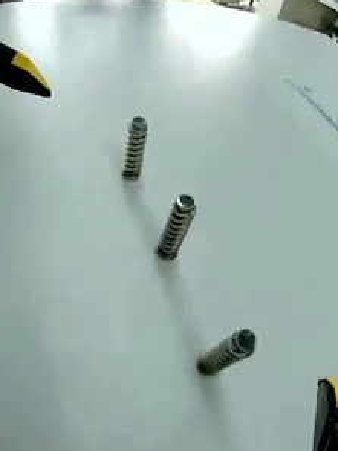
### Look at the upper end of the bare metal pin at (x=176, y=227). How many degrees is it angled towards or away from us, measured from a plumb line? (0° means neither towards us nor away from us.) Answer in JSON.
{"direction": "away", "degrees": 2}

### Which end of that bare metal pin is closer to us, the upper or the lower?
the upper end

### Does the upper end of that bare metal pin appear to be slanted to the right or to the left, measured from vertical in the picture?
right

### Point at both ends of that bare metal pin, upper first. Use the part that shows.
(x=189, y=195) and (x=163, y=258)

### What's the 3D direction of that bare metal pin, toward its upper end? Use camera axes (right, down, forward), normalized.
x=0.23, y=-0.61, z=-0.76

